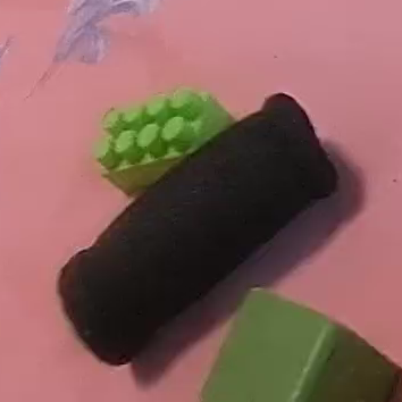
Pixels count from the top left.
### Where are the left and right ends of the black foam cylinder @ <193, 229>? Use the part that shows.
<82, 341> and <315, 127>

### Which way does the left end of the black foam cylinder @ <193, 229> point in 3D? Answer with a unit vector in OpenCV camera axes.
x=-0.77, y=0.61, z=0.18

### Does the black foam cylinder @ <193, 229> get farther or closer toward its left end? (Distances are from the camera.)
Farther

